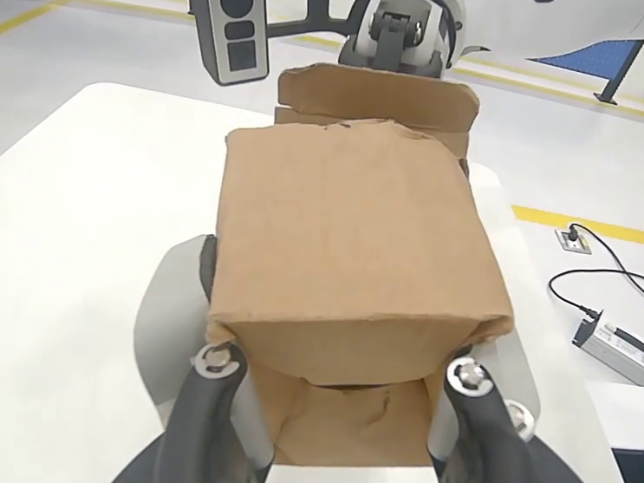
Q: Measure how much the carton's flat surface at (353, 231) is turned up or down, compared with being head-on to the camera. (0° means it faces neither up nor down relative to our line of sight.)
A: 41° up
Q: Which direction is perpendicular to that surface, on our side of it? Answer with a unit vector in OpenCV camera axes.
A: x=-0.01, y=-0.64, z=-0.77
